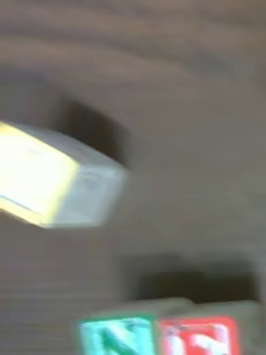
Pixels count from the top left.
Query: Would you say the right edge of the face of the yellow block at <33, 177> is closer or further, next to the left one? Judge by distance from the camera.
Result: closer
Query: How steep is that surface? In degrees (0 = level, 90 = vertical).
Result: 2 degrees
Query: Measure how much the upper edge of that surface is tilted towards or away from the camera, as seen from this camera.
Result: 0 degrees
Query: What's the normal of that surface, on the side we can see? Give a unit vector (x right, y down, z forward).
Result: (-0.51, -0.01, -0.86)
